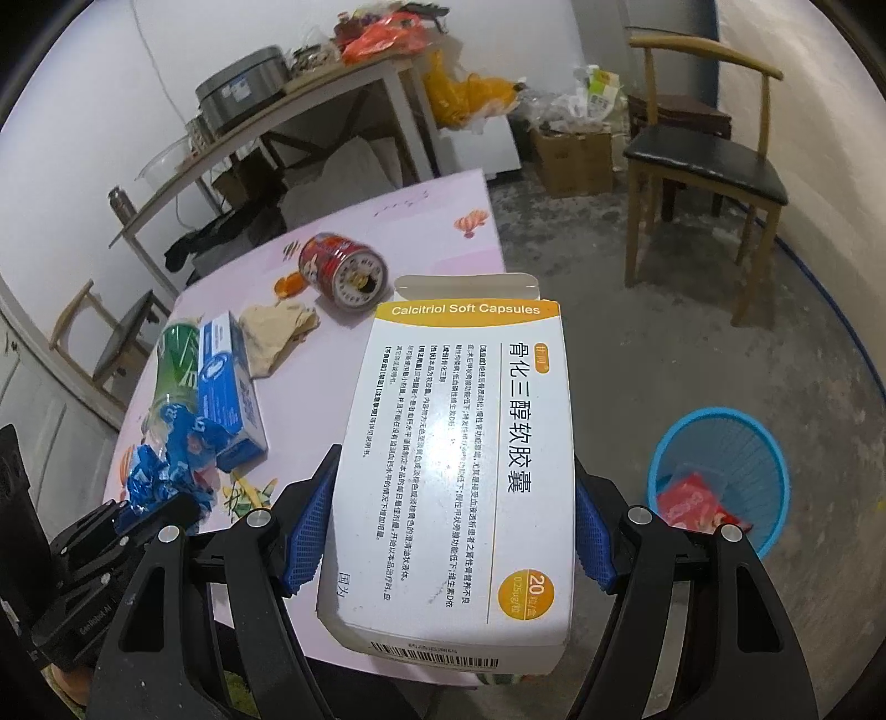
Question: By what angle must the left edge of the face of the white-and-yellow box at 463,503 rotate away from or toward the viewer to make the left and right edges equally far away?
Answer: Turn it toward the viewer by 6°

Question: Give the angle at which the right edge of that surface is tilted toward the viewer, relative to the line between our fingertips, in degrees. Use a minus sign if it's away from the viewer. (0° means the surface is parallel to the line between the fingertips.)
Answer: 7

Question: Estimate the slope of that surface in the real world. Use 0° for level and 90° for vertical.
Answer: 9°

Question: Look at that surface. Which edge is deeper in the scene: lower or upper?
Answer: The upper edge

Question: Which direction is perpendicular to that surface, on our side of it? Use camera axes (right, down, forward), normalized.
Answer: [-0.15, -0.56, -0.82]

